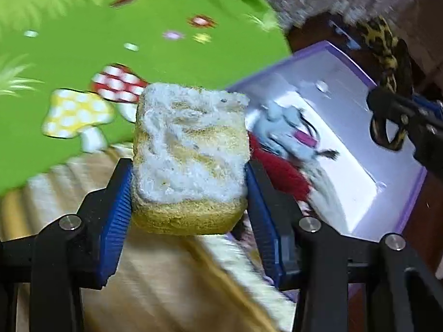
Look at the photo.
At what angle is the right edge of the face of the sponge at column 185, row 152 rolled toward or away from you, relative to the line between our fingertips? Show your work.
Normal (right, down, forward): (0.22, -0.36, -0.91)
Line between the fingertips: (0.99, -0.01, 0.13)
Result: 6° away from me.

